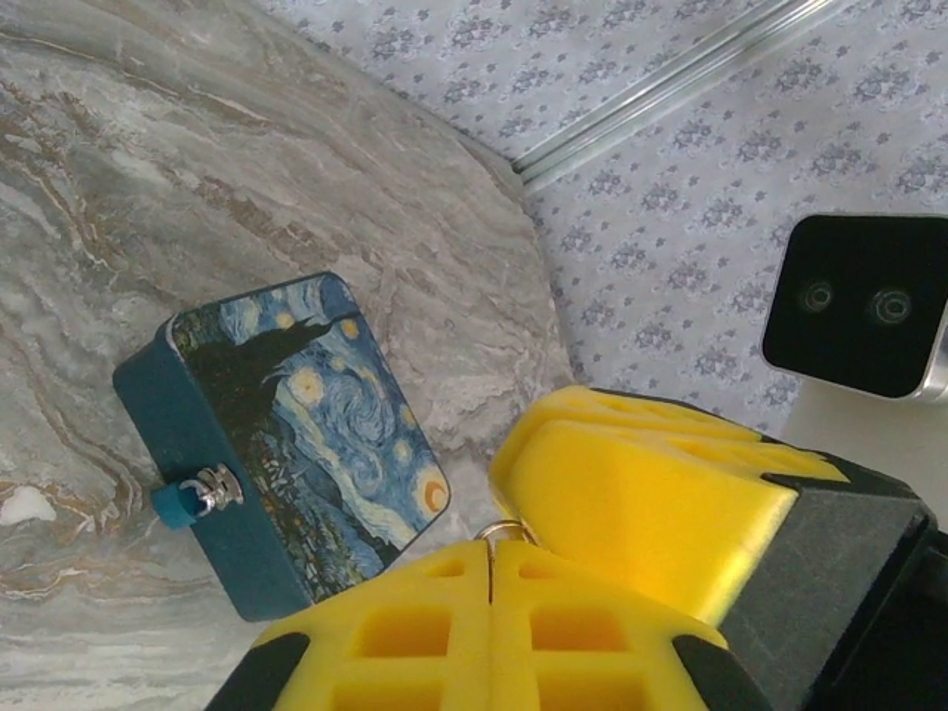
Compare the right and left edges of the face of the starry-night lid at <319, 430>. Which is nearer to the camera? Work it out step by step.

Normal (right, down, forward): (0.75, -0.32, -0.58)
Result: Left.

